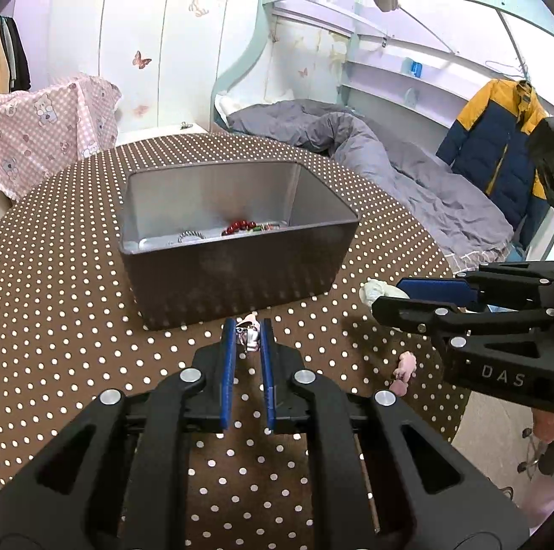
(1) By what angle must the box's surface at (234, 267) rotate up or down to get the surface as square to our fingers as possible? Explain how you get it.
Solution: Normal (right, down, forward): [0.40, 0.70, -0.59]
Fingers: [-0.12, -0.31, 0.94]
Result: turn it up by 30 deg
